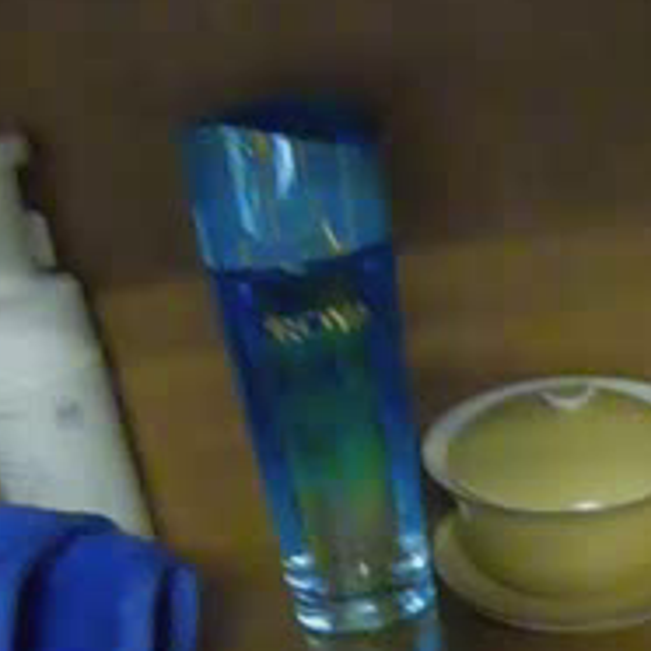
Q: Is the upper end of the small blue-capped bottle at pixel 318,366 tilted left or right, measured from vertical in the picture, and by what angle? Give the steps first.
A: Ends: upper 274,102; lower 369,630
Result: Left by 10 degrees
